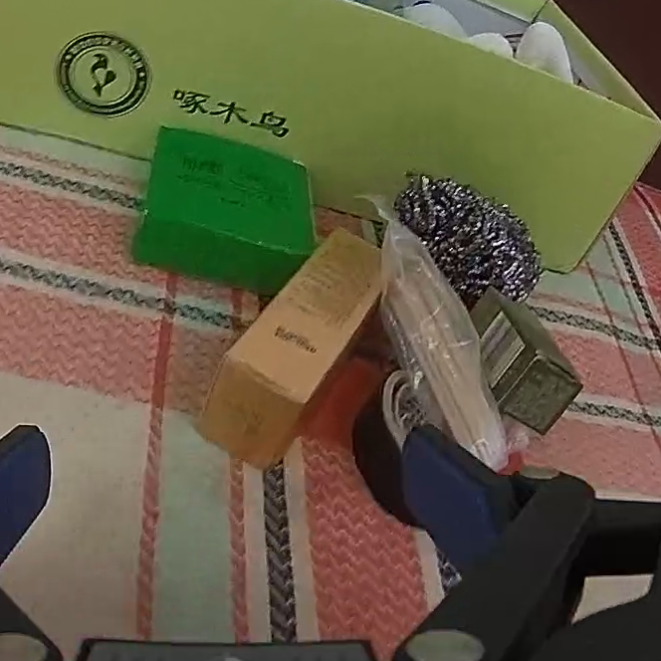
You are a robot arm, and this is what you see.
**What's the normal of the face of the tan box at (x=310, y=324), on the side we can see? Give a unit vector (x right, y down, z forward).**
(0.37, -0.67, -0.64)

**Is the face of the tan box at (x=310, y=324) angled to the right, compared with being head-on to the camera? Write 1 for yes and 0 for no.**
1

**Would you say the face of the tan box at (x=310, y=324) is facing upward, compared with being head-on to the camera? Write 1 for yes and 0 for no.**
1

